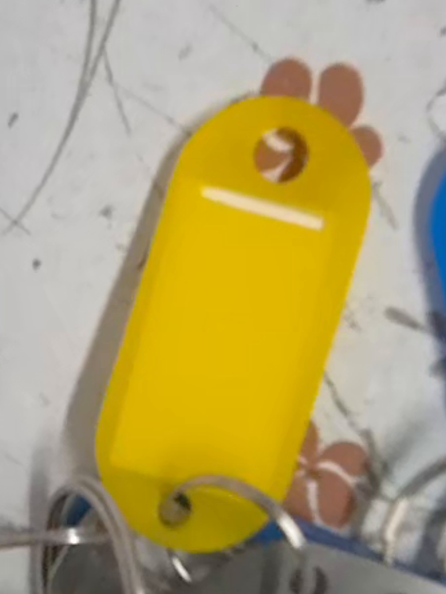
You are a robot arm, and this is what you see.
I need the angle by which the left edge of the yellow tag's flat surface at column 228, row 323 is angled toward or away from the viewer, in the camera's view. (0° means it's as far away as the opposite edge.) 0 degrees.
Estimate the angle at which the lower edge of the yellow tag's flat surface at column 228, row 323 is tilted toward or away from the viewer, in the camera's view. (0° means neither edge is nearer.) 8 degrees toward.
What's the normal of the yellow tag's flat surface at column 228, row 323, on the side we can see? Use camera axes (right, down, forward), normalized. [0.00, -0.16, -0.99]
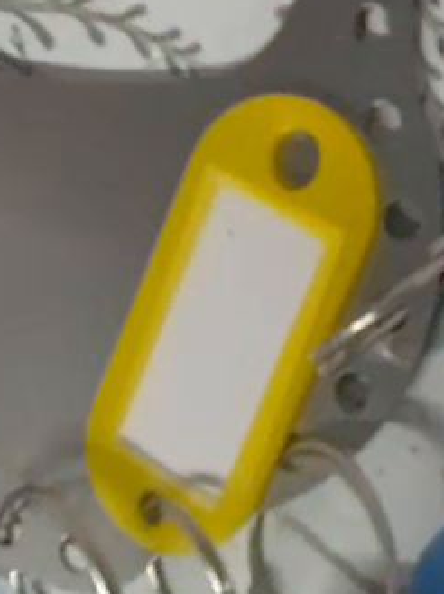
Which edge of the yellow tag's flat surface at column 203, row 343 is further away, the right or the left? Left.
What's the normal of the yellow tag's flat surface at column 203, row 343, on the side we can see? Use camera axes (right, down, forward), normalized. [-0.51, 0.04, -0.86]
